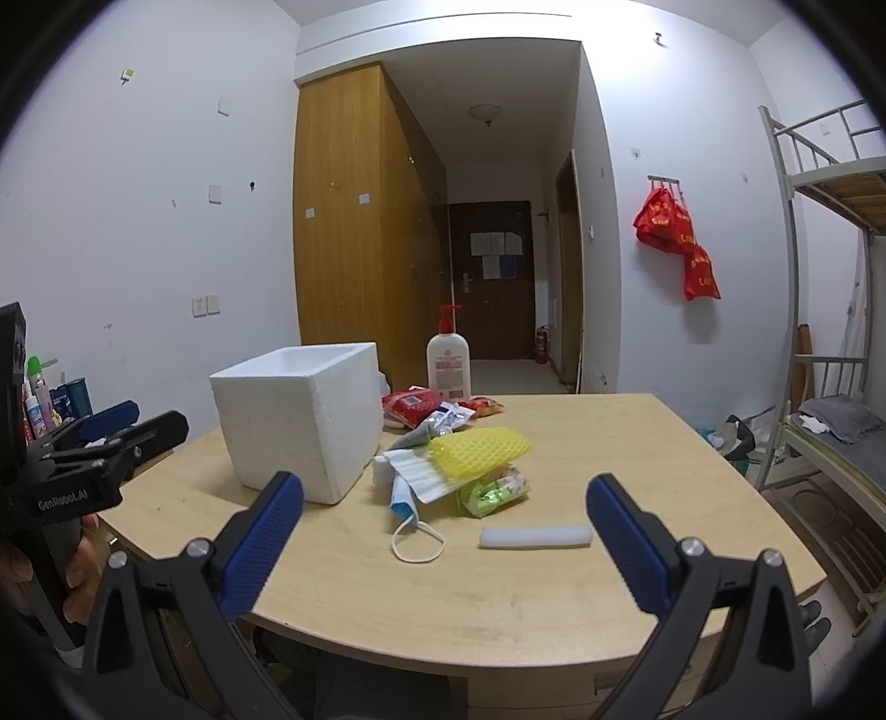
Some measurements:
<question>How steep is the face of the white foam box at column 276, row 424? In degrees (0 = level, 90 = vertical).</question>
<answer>90°</answer>
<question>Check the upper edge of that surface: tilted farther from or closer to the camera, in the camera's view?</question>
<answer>closer</answer>
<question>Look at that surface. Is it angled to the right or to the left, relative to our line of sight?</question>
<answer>left</answer>
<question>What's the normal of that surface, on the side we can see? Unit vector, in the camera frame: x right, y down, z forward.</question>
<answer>(-0.10, 0.22, -0.97)</answer>
